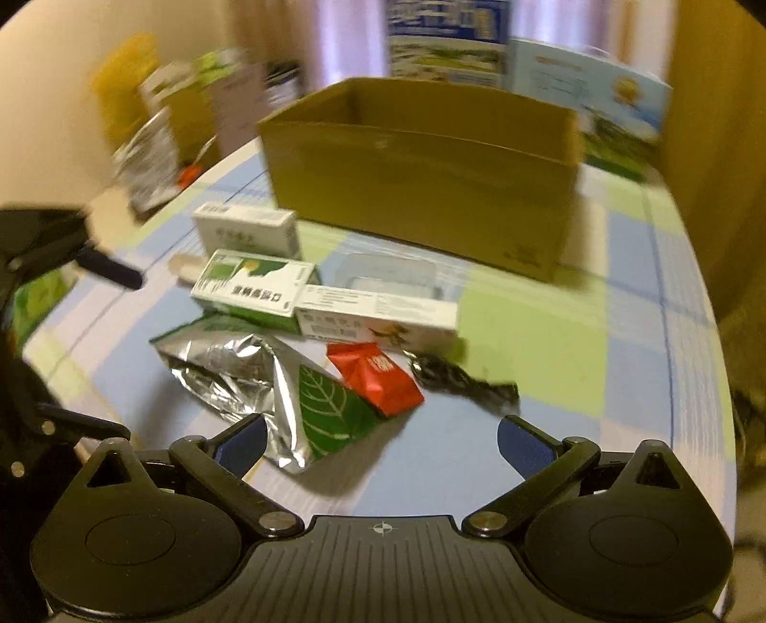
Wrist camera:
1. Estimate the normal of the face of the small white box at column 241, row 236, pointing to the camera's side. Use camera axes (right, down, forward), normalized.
x=-0.36, y=0.65, z=-0.67
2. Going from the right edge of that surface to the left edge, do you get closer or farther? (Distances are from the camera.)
Farther
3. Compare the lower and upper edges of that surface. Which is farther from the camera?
The lower edge
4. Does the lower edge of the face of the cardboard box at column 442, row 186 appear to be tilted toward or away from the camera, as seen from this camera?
Away from the camera
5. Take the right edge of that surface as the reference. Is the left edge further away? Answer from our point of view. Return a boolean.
True
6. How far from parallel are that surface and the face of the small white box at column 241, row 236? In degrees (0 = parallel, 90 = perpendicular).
7°
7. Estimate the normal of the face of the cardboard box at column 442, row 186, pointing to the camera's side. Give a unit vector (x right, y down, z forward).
x=-0.42, y=0.71, z=-0.57
